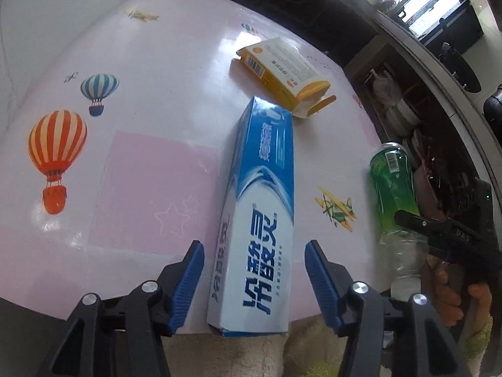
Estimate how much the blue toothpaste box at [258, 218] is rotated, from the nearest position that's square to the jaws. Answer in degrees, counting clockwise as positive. 8
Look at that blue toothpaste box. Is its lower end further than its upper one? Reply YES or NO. NO
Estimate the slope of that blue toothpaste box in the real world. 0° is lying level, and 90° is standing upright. 1 degree.
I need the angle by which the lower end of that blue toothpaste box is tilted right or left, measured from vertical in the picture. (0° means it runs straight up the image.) 6 degrees left.
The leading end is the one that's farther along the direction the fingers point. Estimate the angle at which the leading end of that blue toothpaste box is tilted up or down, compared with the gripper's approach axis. 46 degrees up.
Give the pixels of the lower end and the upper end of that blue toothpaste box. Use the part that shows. [245, 338] and [269, 98]
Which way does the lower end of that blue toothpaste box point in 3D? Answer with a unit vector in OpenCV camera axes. (-0.11, 0.86, -0.50)
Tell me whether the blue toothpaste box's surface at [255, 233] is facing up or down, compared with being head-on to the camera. Up.
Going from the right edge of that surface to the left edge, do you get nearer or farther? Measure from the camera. Nearer.
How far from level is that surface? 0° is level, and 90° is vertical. 3 degrees.
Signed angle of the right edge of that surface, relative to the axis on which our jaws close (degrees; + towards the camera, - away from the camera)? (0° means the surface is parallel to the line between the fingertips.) -24
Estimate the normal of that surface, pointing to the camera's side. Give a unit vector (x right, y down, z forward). (0.41, -0.42, -0.81)
